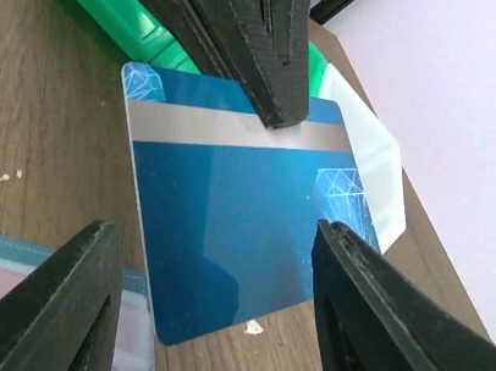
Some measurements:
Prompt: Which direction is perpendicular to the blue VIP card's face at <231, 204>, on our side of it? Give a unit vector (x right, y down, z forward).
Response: x=0.73, y=-0.21, z=-0.65

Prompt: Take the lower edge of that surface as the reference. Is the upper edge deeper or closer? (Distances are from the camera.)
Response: deeper

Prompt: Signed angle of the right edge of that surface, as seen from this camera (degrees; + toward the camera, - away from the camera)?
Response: -46

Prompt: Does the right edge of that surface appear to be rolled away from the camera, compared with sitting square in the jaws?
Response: yes

